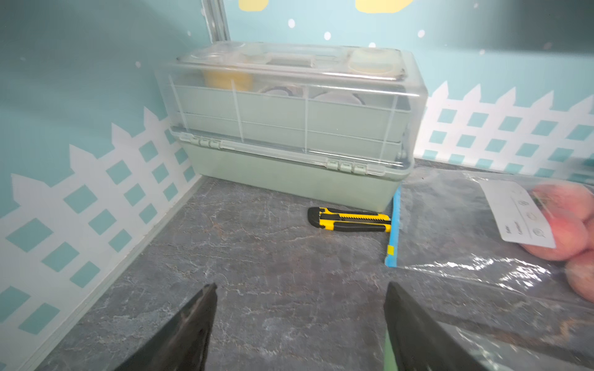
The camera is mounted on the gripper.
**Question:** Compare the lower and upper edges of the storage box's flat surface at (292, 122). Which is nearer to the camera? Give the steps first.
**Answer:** Normal (right, down, forward): x=-0.28, y=0.52, z=-0.80
Result: Upper.

